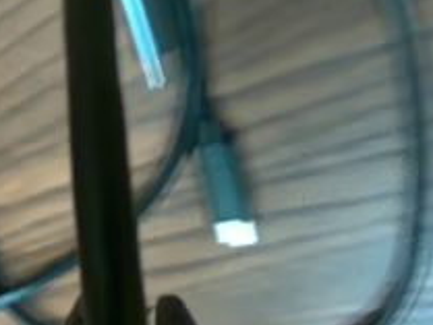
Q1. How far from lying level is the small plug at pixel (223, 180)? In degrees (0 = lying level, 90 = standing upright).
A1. 7 degrees

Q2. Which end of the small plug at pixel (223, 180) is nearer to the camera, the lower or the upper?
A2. upper

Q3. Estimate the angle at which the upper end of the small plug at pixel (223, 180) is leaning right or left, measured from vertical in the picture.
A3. 13 degrees left

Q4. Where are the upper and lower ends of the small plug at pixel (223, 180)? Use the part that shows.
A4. (209, 115) and (239, 247)

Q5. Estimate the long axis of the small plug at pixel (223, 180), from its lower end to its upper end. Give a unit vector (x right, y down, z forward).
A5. (-0.21, -0.94, -0.26)

